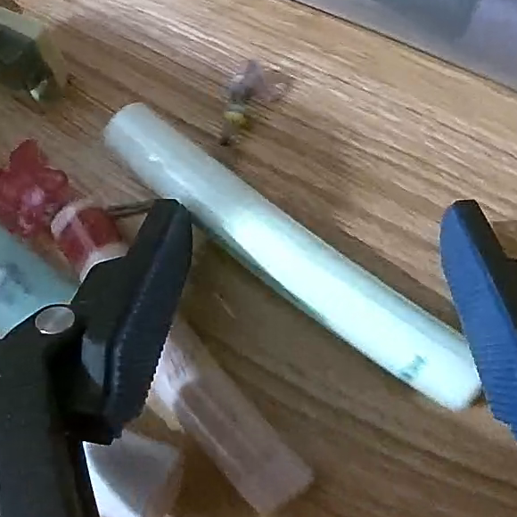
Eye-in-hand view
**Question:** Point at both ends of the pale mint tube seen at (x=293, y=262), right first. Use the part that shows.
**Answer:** (x=484, y=393) and (x=113, y=115)

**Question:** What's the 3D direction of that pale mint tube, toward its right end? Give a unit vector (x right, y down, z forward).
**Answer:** (0.75, 0.60, -0.28)

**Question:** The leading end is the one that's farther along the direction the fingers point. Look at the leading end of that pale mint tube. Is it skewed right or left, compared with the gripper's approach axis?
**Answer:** Left.

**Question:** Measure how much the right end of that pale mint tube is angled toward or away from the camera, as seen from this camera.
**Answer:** 16° toward.

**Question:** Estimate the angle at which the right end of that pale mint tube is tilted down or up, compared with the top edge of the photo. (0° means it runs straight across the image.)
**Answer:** 37° down.

